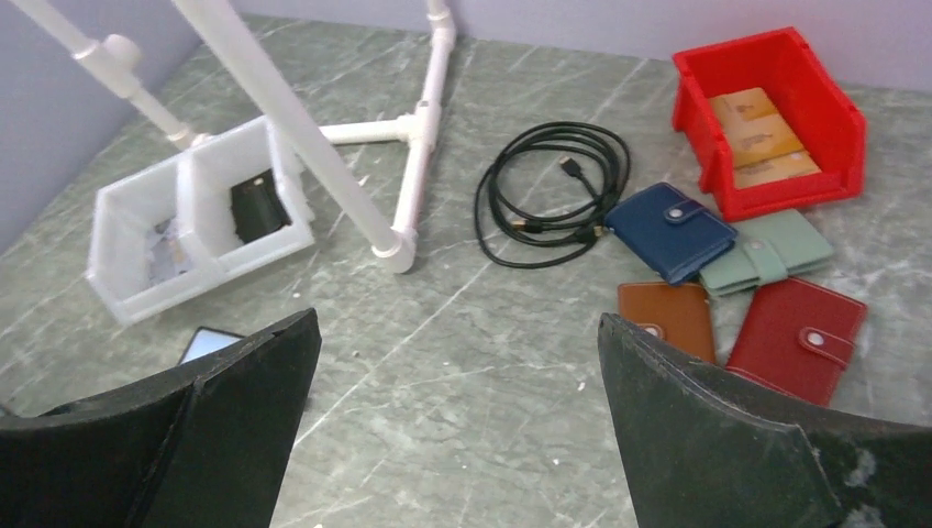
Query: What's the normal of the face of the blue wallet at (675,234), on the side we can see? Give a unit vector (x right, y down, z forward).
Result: [-0.44, -0.58, -0.68]
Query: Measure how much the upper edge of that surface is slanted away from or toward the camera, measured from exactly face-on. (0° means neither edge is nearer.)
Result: Away by 39°
